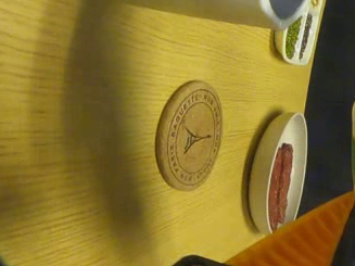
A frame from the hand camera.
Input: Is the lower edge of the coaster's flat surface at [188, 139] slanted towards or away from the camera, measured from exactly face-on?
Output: Away.
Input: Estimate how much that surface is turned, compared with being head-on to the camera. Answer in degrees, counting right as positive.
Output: 59
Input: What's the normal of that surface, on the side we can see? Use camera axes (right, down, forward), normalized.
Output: x=0.83, y=0.18, z=-0.53
